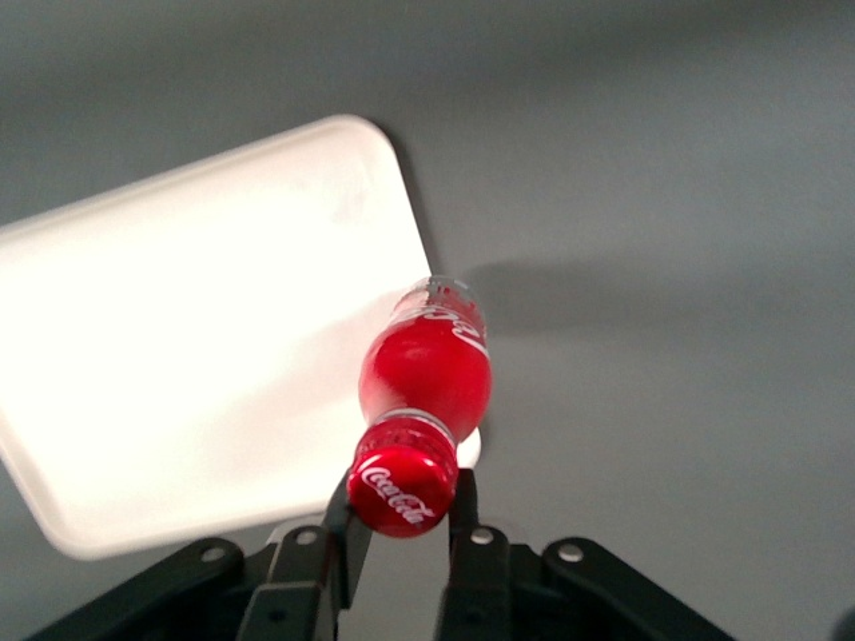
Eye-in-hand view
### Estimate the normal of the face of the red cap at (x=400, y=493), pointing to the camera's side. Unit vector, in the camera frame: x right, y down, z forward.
[-0.09, 0.27, -0.96]

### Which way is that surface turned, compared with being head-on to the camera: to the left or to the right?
to the left

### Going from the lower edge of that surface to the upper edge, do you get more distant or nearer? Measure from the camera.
nearer

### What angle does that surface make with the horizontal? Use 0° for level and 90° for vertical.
1 degree

